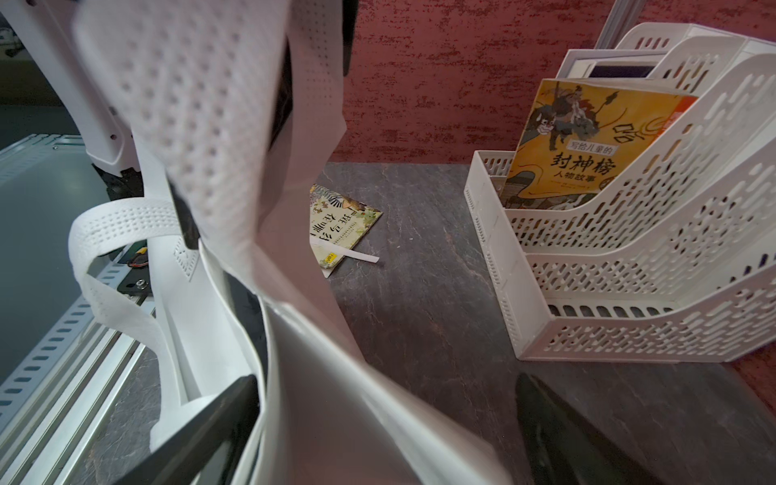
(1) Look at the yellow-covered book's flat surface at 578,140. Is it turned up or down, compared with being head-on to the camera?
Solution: Down
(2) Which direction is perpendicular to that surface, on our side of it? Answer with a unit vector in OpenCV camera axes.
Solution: [-0.24, 0.69, -0.68]
